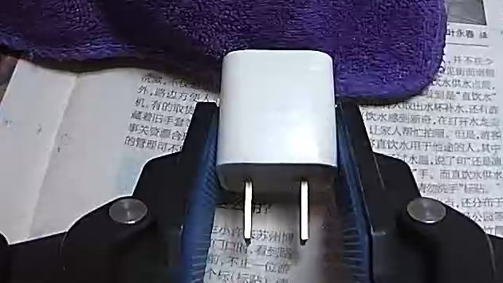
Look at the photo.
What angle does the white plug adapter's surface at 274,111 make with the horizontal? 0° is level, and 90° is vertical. 3 deg.
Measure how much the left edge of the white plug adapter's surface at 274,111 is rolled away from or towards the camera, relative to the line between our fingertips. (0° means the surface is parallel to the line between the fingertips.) 0 deg.
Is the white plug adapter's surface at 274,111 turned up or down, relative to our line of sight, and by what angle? Up by 22 deg.
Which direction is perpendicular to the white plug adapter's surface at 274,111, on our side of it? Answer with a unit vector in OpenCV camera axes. x=-0.03, y=-0.32, z=-0.95
